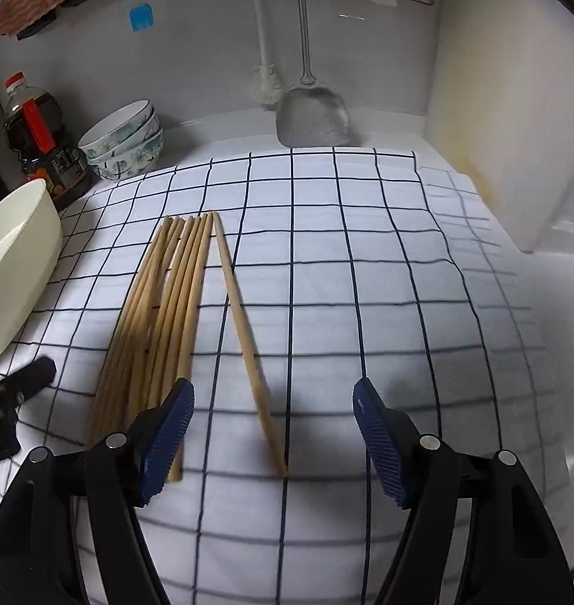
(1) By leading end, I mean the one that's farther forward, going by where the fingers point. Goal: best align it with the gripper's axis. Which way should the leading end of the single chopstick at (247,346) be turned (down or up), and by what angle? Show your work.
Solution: Ends: upper (215,212); lower (284,478)
Axis, lower to upper (right, down, forward): [-0.29, -0.79, 0.54]
Fingers: [-0.05, -0.21, 0.98]
Result: turn it down by 43 degrees
